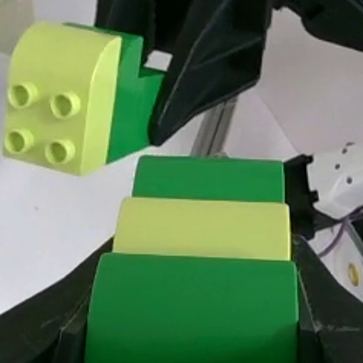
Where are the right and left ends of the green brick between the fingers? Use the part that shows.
x=284, y=184 and x=134, y=178
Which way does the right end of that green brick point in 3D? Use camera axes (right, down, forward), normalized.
[0.99, 0.04, -0.09]
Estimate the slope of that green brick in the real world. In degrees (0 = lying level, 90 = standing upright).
56°
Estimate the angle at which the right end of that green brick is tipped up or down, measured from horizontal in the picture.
2° down
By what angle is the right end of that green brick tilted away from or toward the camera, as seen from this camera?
3° toward
